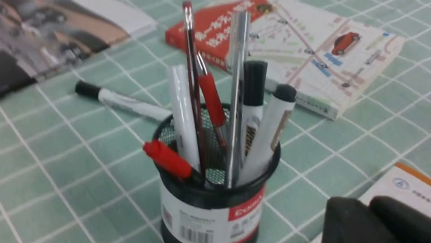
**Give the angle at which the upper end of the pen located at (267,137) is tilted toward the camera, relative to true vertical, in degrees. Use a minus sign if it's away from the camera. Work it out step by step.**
Ends: upper (290,86); lower (244,188)
Axis, lower to upper (right, down, forward): (0.28, -0.79, -0.55)
Up: (0.06, -0.73, -0.68)
Result: -11

